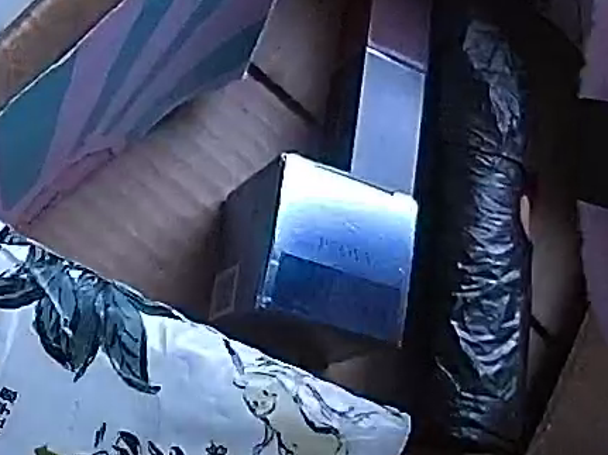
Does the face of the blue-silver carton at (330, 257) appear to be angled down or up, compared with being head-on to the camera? up
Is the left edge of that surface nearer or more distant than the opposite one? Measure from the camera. nearer
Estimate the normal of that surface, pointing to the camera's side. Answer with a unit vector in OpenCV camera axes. [0.44, -0.18, -0.88]
